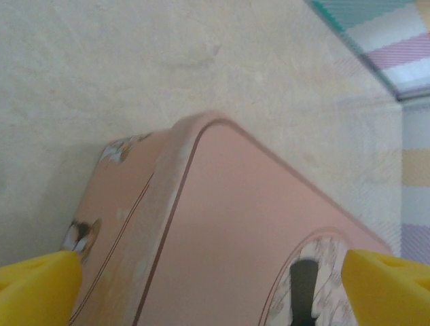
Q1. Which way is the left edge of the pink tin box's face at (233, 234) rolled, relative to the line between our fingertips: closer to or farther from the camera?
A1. closer

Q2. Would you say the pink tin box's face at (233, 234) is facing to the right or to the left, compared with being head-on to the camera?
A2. right

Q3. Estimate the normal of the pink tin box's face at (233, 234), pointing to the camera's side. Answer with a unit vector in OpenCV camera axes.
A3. (0.67, -0.03, -0.74)

